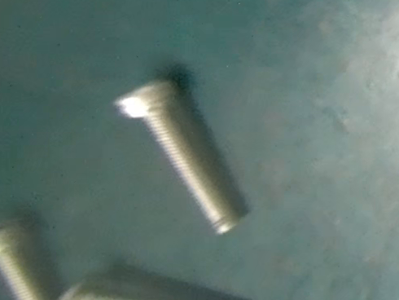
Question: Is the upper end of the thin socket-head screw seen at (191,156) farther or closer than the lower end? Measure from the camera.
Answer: Closer.

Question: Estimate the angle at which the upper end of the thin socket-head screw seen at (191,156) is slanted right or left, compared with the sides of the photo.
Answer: 32° left.

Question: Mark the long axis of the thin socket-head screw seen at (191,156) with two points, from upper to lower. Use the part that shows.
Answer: (146,84) and (235,225)

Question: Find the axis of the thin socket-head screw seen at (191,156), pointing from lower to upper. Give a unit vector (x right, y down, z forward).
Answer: [-0.48, -0.85, -0.21]

